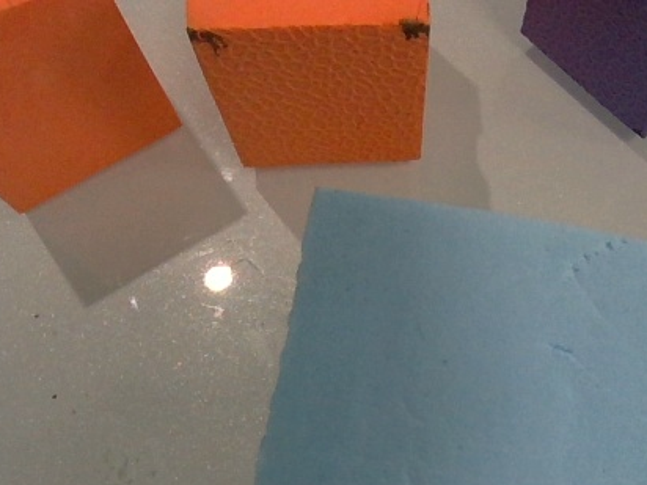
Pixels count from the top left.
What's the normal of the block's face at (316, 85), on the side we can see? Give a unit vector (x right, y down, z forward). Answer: x=0.03, y=0.91, z=-0.42
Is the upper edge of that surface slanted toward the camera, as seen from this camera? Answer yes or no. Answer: Yes
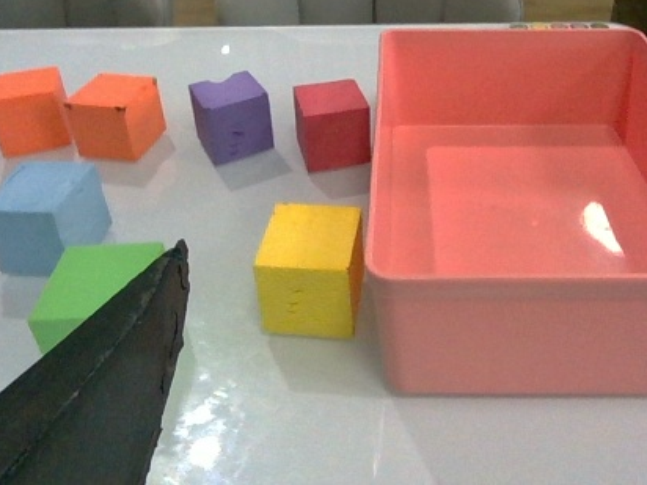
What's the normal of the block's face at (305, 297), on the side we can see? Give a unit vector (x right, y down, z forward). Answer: x=-0.20, y=0.67, z=-0.72
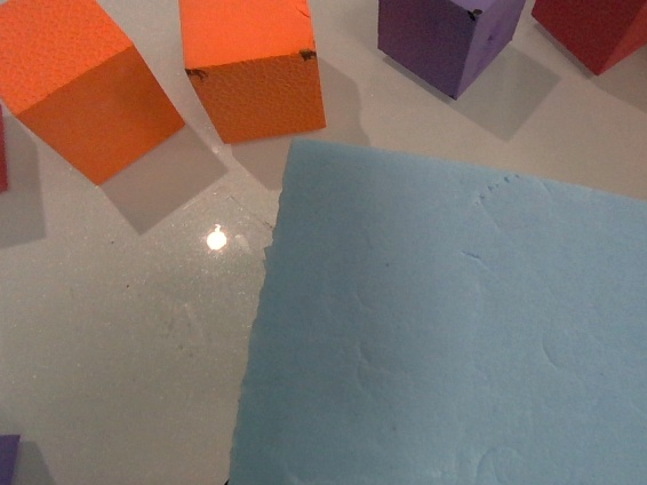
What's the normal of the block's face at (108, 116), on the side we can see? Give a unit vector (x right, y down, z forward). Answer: x=0.64, y=0.71, z=-0.28
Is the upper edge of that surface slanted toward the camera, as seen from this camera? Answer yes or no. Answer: Yes
